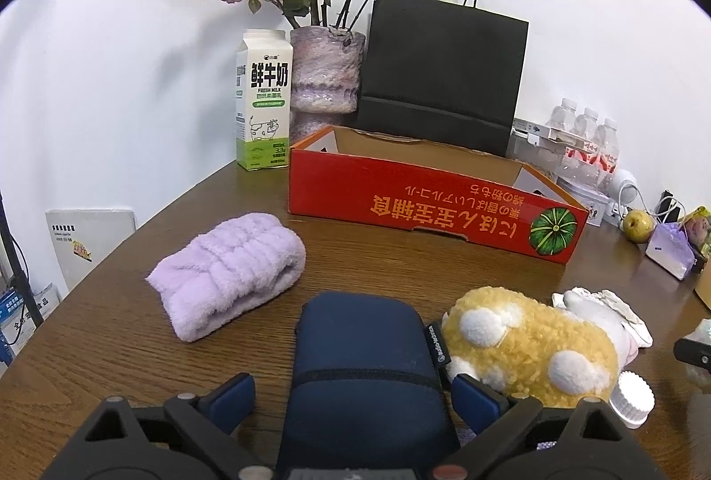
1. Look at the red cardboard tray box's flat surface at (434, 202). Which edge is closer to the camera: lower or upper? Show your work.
Normal (right, down, forward): x=-0.12, y=0.47, z=-0.88
Result: upper
